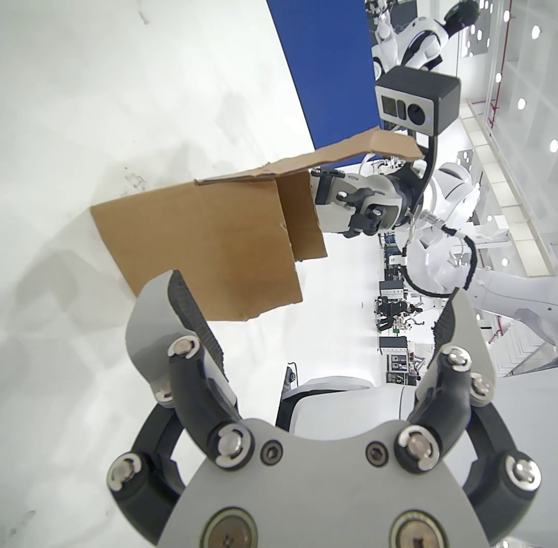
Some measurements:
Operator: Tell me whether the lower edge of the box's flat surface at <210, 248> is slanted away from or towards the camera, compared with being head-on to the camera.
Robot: Away from the camera
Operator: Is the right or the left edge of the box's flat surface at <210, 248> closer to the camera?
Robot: The right edge
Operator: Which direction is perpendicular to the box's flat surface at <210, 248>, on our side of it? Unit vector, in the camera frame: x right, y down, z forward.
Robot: (-0.11, 0.41, -0.91)
